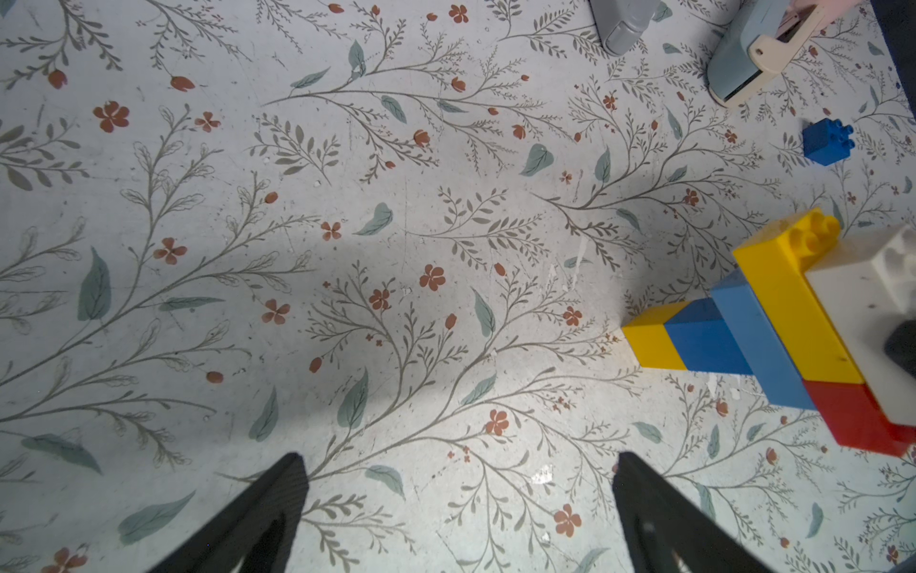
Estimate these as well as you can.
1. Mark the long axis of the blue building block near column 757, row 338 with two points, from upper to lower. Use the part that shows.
column 724, row 274 and column 795, row 412
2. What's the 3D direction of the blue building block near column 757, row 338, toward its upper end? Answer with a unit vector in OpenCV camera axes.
[-0.45, -0.89, 0.06]
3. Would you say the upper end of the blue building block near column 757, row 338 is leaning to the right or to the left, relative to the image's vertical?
Left.
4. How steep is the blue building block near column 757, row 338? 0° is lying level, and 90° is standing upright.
0 deg.
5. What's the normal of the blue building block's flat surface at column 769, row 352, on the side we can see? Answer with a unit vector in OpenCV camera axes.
[-0.85, 0.42, -0.31]
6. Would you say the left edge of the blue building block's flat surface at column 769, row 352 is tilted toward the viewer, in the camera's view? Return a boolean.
False
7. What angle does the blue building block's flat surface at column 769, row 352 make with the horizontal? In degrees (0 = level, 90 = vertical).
90 deg.
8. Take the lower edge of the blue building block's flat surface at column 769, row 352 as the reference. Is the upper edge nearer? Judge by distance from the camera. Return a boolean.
True
